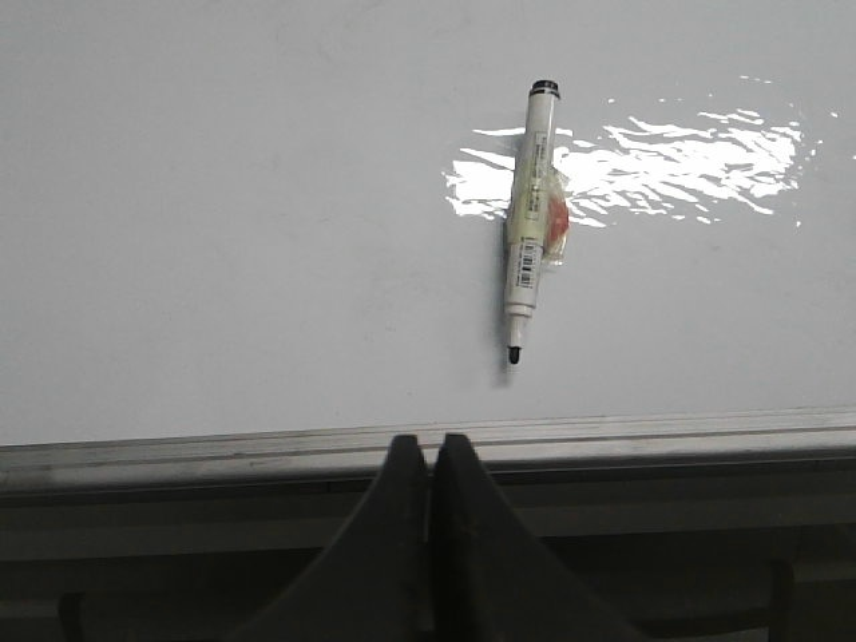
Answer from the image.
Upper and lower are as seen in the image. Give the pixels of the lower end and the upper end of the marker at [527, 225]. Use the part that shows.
[512, 363] and [543, 80]
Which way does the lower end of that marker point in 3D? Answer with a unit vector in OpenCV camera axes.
(-0.14, 0.97, -0.21)
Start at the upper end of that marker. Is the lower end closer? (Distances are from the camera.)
Yes.
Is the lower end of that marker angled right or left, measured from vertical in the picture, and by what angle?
Left by 6°.
